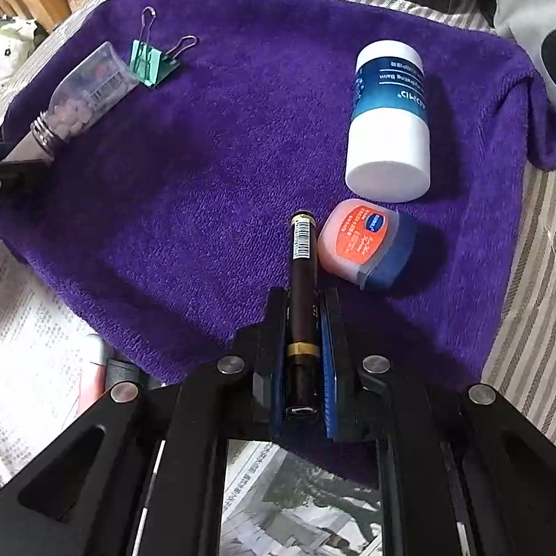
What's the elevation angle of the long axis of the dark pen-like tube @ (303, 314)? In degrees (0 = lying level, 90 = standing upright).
24°

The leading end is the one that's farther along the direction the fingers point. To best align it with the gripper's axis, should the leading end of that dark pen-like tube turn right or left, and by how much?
0°

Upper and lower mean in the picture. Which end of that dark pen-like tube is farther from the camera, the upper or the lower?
upper

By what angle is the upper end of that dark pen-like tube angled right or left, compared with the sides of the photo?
0°

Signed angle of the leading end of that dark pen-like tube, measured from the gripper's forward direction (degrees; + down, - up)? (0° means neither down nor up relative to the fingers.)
-28

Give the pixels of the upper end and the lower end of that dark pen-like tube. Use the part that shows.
(304, 211) and (303, 417)

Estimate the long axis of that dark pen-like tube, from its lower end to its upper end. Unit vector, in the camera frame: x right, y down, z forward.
(0.05, -0.81, 0.59)

